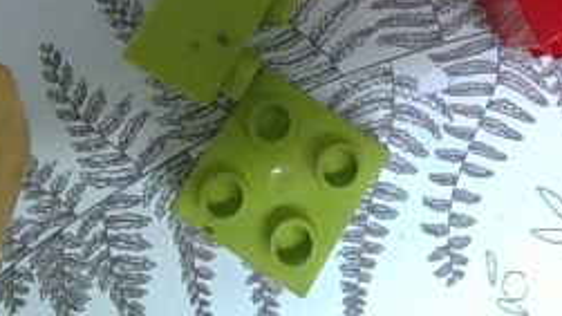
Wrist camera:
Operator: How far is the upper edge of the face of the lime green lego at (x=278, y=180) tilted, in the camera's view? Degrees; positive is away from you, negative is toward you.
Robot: -8
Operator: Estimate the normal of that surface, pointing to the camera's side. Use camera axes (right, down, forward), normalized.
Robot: (-0.03, 0.11, -0.99)
